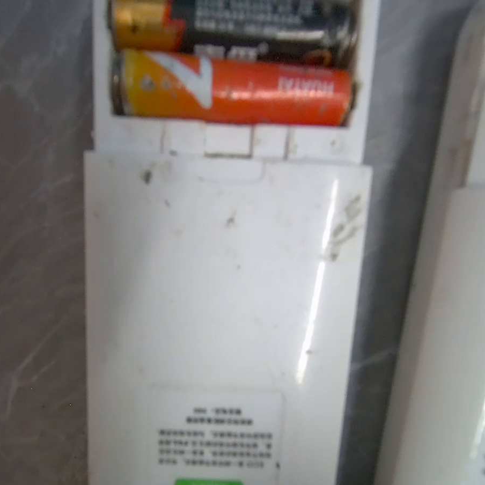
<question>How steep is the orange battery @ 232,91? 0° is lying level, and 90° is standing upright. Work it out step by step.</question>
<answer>Ends: right 351,104; left 112,78
Axis, left to right (right, down, forward): x=0.99, y=0.09, z=0.12
Up: x=-0.15, y=0.00, z=-0.99
Result: 16°.</answer>
